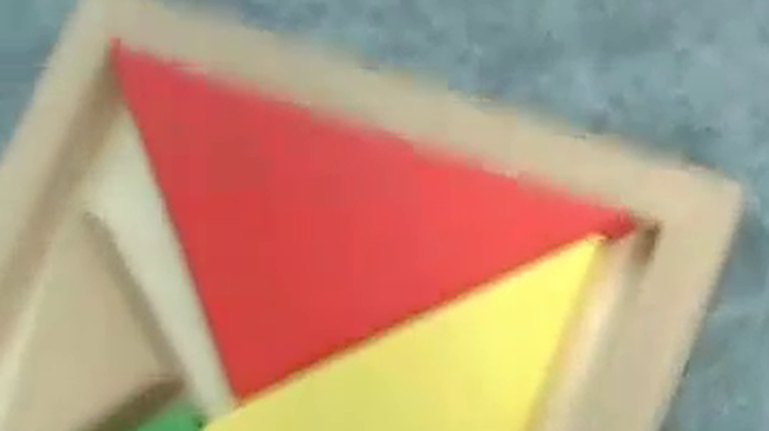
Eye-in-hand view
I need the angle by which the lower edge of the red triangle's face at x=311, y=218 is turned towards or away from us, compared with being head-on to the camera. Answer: 23° towards
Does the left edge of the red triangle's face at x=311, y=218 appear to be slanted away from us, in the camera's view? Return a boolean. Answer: true
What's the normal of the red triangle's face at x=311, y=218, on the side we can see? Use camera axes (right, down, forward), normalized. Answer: (-0.37, -0.36, -0.86)
